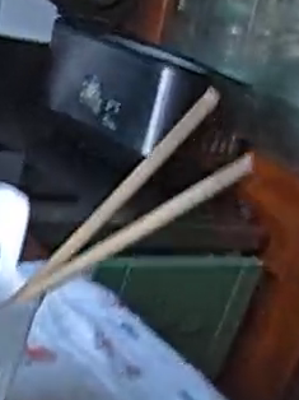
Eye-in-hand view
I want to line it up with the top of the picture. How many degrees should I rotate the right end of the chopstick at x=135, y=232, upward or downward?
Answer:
Turn it down by 30°
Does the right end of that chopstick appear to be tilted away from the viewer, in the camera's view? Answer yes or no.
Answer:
No
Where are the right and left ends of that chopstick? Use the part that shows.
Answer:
x=254, y=160 and x=12, y=302
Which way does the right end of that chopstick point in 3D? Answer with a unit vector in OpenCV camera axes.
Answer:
[0.86, -0.50, -0.12]
